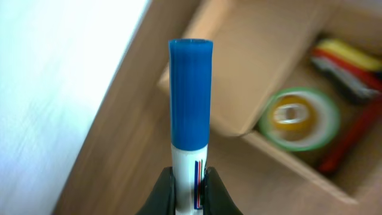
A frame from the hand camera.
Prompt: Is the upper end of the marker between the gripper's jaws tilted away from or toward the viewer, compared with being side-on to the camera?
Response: Toward the viewer.

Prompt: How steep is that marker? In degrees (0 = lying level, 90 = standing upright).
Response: 20°.

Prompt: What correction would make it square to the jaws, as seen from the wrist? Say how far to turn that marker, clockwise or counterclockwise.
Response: 0°.

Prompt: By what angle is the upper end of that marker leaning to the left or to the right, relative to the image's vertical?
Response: 1° to the right.

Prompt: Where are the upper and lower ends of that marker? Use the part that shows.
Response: column 191, row 39 and column 189, row 214

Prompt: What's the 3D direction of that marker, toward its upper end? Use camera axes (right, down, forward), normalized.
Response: [0.01, -0.95, -0.33]

